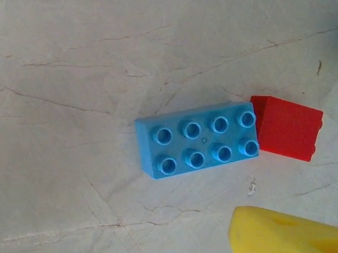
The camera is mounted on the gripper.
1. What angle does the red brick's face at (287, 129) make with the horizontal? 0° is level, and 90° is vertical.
1°
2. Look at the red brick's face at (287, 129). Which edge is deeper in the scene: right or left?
Right
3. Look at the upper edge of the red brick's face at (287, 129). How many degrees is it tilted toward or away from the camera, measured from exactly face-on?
7° toward
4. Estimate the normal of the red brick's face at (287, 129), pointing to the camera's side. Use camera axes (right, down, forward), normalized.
[0.40, 0.09, -0.91]
